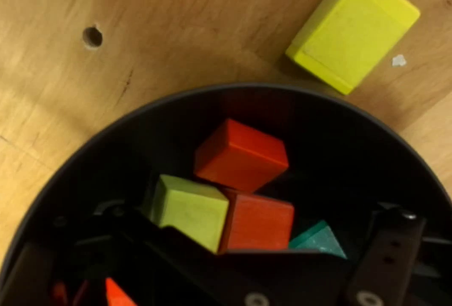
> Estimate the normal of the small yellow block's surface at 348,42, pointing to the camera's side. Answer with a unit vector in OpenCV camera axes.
x=0.02, y=0.42, z=-0.91
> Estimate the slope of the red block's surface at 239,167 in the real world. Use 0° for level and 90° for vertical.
19 degrees
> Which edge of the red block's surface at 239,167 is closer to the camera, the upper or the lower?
upper
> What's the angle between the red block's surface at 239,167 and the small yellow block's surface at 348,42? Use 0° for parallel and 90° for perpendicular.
20 degrees
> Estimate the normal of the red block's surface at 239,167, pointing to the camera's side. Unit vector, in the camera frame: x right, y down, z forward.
x=0.06, y=0.70, z=-0.71
